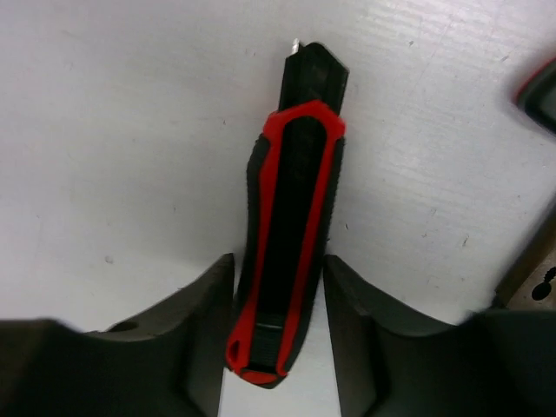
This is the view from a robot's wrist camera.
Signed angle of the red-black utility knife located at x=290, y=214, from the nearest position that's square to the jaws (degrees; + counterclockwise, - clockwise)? -9
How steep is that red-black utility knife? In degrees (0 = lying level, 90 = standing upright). 3°
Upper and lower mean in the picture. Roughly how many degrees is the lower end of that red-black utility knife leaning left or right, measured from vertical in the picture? 10° left
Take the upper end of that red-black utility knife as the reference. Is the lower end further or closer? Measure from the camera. further
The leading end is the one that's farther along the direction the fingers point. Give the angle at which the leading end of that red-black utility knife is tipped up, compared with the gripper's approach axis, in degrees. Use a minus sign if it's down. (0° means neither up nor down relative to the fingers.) 67
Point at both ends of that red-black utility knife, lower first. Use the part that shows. x=261, y=386 and x=319, y=43
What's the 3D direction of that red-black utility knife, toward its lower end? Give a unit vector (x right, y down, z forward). x=-0.13, y=0.90, z=0.42
